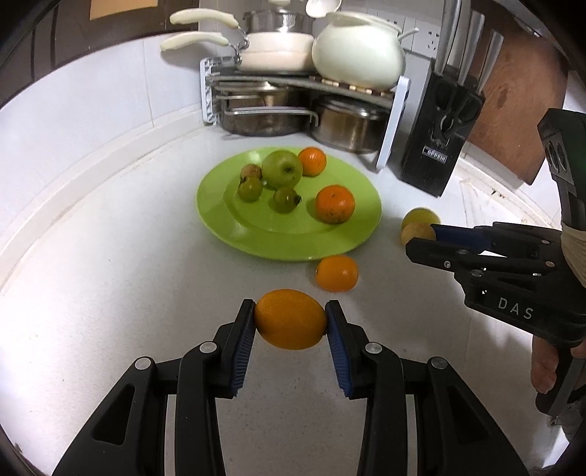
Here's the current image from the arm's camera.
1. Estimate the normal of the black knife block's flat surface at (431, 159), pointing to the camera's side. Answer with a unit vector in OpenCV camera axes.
[-0.46, 0.51, -0.73]
